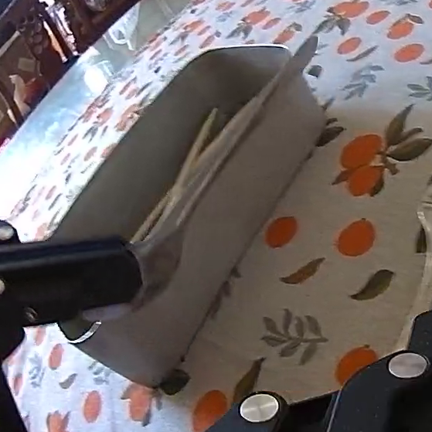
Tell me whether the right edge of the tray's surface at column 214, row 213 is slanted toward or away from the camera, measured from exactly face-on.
away from the camera

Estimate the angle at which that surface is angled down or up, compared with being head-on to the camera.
down by 15°

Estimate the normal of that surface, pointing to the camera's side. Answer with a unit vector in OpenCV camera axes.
[0.57, 0.22, -0.79]

